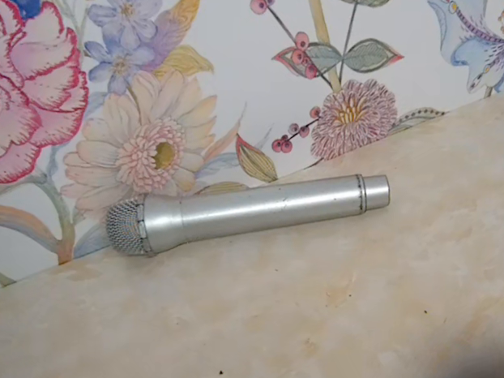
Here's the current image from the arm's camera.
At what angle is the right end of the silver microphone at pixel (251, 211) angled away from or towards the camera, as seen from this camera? towards the camera by 3 degrees
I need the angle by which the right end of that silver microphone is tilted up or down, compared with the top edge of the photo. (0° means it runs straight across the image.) up by 9 degrees
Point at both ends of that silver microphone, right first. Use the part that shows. (390, 189) and (107, 233)
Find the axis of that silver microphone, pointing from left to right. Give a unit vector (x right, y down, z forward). x=0.99, y=-0.15, z=-0.05
